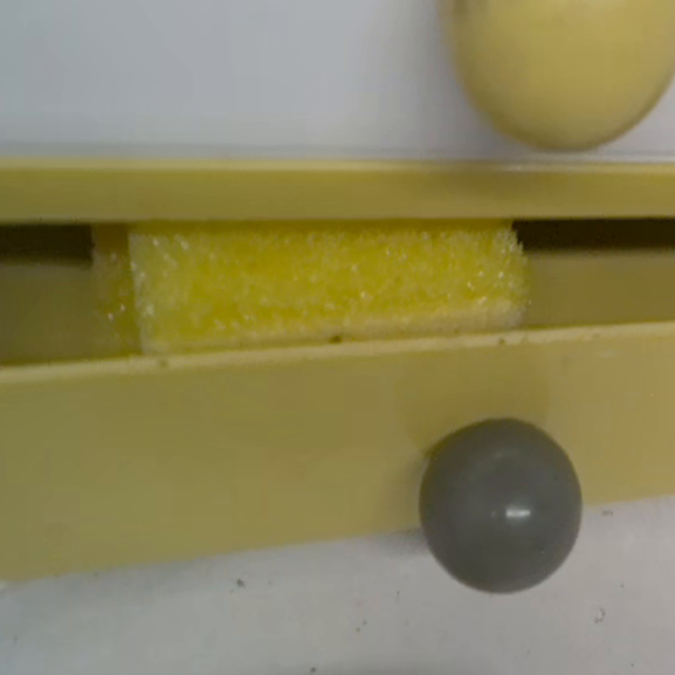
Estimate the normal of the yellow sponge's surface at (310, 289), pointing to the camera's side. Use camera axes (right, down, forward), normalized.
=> [0.05, -0.41, -0.91]
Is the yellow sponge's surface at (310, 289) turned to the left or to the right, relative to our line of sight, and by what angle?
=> Right by 2°
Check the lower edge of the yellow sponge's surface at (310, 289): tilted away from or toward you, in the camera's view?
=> Toward
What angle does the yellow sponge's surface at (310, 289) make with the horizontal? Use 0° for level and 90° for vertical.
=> 14°
